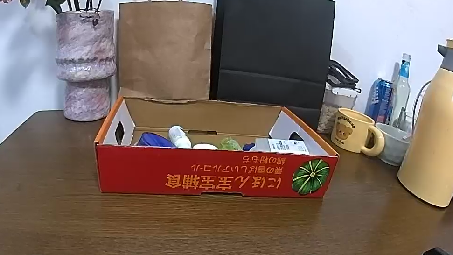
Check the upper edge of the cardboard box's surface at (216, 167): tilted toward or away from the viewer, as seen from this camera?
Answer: toward the viewer
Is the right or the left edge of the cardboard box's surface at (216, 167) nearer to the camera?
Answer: the left edge
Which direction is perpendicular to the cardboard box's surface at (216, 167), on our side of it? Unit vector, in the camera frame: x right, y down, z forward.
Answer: x=0.19, y=0.41, z=-0.89
